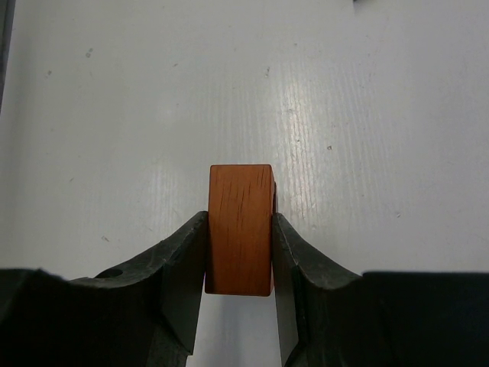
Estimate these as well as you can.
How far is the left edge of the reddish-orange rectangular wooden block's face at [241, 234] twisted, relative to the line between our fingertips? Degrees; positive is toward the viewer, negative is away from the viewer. -4
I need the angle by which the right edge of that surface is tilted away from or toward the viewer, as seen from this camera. 6° toward
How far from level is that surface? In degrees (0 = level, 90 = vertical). 4°
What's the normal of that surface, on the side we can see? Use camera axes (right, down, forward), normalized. (-0.10, -0.19, -0.98)
